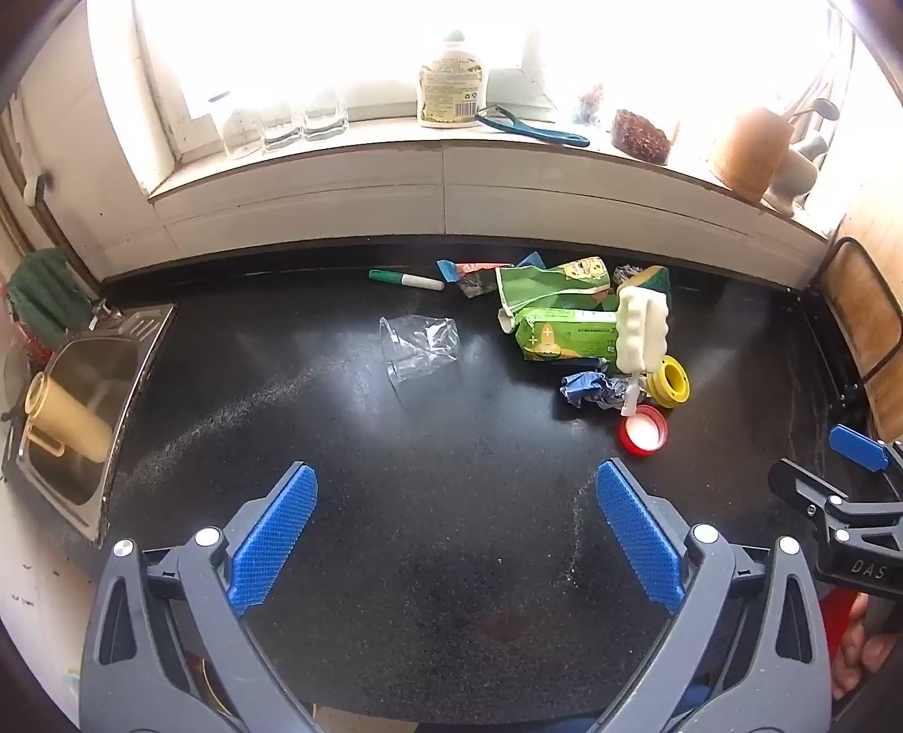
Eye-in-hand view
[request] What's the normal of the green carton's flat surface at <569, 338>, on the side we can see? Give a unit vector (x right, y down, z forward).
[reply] (-0.24, 0.10, -0.97)
